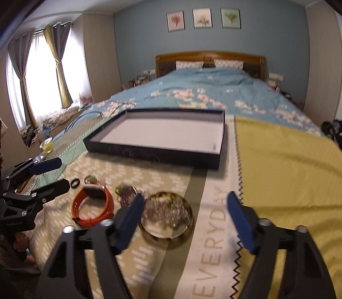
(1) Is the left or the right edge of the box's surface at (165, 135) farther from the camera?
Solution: left
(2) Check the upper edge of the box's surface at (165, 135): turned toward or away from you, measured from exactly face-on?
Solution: away
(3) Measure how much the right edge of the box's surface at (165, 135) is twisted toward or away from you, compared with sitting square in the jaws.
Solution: 4° toward
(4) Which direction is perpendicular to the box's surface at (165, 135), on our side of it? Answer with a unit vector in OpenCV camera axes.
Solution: x=-0.12, y=-0.80, z=-0.58
